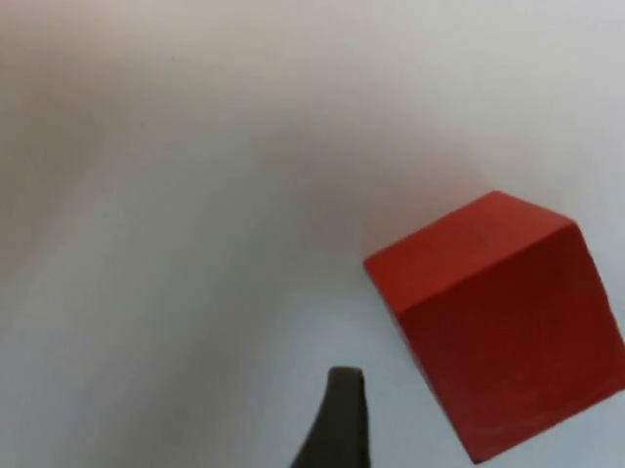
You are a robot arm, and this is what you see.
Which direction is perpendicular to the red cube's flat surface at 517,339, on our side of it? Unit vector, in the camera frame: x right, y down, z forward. (0.05, 0.20, -0.98)
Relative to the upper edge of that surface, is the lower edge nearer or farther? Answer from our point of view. Farther.
